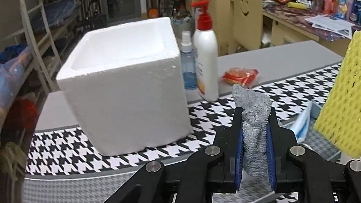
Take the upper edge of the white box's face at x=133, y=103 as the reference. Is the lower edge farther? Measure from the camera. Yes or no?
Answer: yes
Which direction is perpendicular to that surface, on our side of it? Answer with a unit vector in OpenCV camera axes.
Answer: [0.19, 0.64, -0.74]
